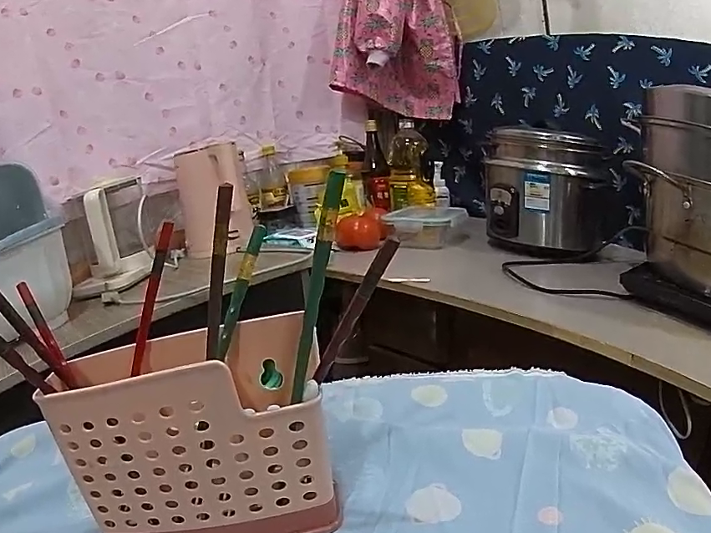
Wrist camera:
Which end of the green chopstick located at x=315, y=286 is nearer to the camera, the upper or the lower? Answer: Upper
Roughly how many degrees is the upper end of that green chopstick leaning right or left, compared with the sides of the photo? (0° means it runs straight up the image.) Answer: Right by 10 degrees
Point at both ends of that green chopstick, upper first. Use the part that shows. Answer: x=337, y=169 and x=295, y=404
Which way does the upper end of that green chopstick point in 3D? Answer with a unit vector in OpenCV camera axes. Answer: [0.20, -0.93, -0.31]
